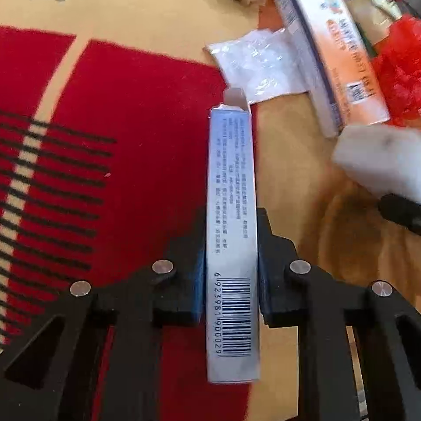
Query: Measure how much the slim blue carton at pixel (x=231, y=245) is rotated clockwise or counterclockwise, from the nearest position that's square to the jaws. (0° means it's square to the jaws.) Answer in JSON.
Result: {"direction": "CCW", "degrees": 1}
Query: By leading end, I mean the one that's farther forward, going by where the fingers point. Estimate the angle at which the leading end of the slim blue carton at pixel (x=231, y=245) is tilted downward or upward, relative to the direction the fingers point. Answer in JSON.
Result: {"direction": "up", "degrees": 47}
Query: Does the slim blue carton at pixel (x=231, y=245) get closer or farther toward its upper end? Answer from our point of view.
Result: farther
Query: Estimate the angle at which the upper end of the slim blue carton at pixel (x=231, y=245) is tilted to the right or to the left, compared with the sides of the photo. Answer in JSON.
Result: {"direction": "left", "degrees": 1}
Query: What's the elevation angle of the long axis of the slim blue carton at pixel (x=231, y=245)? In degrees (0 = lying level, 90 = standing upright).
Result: 1 degree
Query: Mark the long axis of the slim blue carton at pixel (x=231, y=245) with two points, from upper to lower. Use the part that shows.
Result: (x=230, y=104) and (x=233, y=383)
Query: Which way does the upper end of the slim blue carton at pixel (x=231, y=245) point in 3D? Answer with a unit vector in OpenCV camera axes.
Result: (0.02, -0.96, 0.27)
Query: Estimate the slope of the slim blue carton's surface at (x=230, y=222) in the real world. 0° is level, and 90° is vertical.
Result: 14 degrees
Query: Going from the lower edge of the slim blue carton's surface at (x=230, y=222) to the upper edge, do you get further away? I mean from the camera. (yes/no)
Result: yes
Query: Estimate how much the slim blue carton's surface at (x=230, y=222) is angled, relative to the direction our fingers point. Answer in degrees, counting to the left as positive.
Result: -8
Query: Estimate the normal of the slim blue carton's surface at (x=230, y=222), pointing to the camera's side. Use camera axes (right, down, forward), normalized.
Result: (0.05, -0.27, -0.96)
